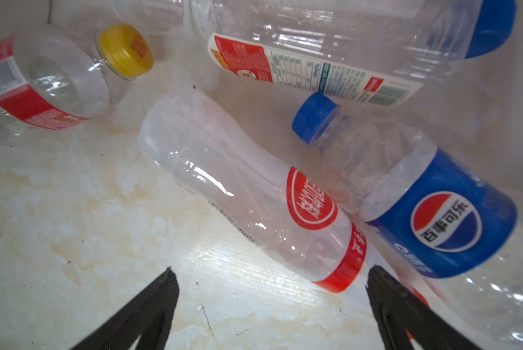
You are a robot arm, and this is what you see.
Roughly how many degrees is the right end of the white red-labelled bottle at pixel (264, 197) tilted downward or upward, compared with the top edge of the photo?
down by 39 degrees
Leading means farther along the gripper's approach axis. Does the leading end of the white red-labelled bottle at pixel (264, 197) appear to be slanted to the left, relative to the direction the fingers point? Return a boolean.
true
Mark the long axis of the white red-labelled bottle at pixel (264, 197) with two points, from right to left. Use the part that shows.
(385, 296) and (153, 107)
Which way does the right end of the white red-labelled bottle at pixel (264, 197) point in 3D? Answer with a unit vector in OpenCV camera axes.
[0.79, 0.61, 0.00]
